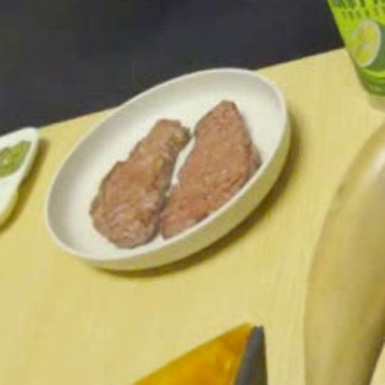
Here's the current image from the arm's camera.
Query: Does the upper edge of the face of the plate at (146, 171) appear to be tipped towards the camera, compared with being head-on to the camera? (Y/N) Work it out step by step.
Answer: Normal (right, down, forward): [-0.50, -0.62, -0.60]
Result: N
